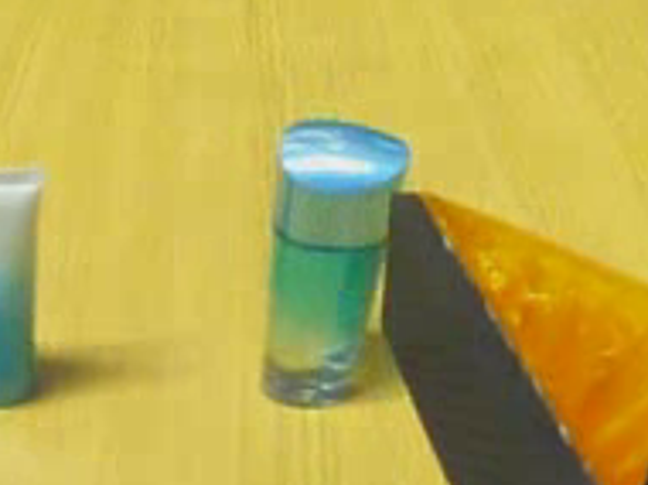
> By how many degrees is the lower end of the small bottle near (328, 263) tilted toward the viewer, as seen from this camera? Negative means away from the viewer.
-48
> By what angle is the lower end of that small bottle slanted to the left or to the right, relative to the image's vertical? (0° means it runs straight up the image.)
To the left by 6°.
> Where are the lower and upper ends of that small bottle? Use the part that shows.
(311, 403) and (340, 122)
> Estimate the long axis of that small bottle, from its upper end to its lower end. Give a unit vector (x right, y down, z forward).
(-0.04, 0.70, 0.72)
